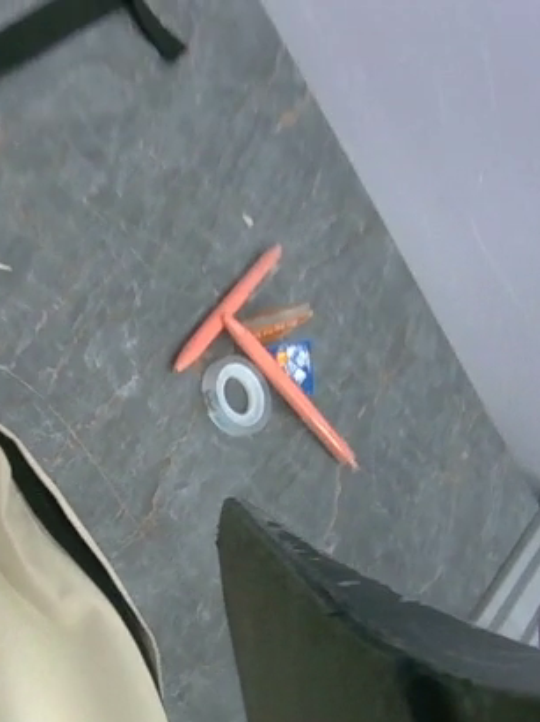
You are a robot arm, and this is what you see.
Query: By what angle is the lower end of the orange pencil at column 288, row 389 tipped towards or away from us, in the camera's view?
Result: 29° away
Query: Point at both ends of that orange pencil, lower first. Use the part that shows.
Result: column 355, row 467 and column 223, row 314
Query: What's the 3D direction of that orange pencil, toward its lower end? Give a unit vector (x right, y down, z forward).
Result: x=0.58, y=0.69, z=0.44
